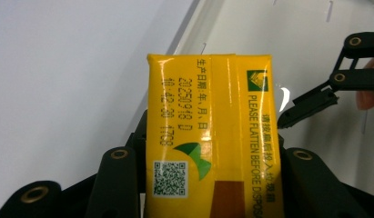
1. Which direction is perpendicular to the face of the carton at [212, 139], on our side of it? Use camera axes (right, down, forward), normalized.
[0.02, -0.13, -0.99]
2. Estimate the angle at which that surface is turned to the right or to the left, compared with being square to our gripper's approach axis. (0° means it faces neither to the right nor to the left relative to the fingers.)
0 deg.
